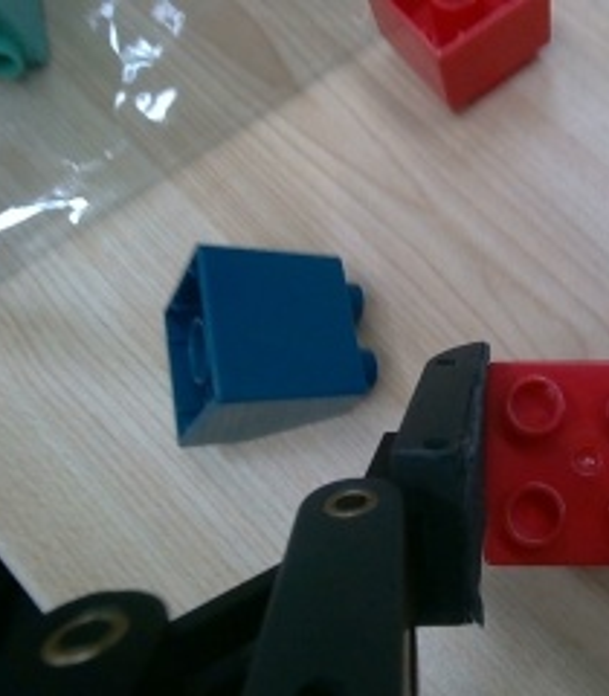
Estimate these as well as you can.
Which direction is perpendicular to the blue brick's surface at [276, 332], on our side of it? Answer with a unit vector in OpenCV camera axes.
x=0.34, y=-0.34, z=-0.87
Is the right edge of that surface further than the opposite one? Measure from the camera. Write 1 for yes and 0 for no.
1
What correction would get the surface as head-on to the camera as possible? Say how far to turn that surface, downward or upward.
Turn it 22° downward.
